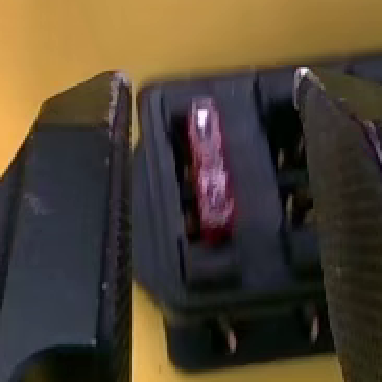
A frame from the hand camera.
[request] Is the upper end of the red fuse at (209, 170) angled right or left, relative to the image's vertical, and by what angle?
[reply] left by 8 degrees
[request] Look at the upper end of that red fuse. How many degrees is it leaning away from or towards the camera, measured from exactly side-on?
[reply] away by 15 degrees
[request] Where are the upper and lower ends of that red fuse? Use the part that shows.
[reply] (199, 98) and (220, 244)
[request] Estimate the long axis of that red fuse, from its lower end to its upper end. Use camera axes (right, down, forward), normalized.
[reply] x=-0.13, y=-0.96, z=0.23
